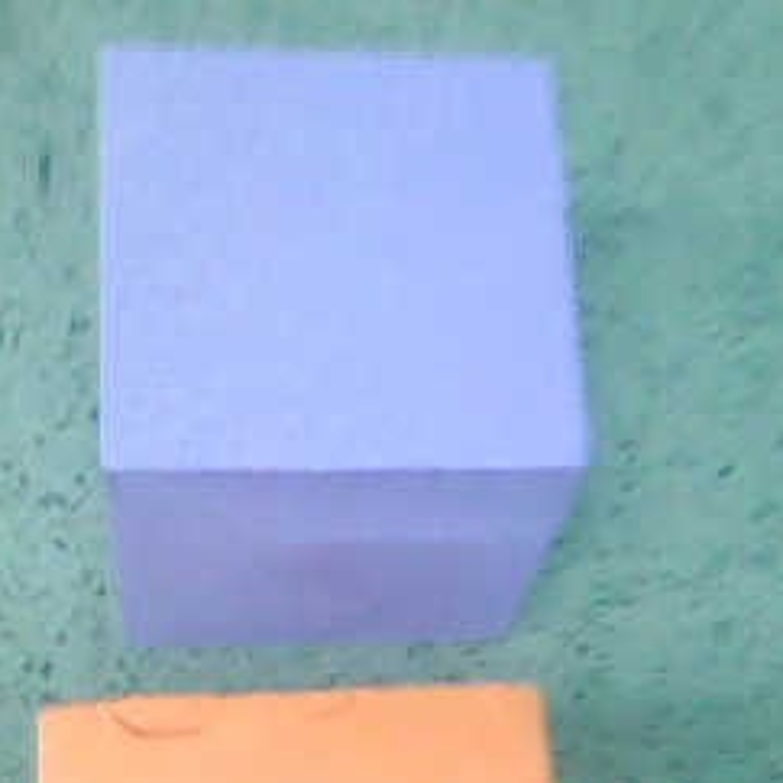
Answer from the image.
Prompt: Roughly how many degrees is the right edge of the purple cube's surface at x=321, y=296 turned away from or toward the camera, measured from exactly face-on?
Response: 2° away

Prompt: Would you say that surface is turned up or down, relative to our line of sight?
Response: up

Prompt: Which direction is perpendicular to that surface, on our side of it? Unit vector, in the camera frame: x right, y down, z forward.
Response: (0.07, -0.48, -0.87)

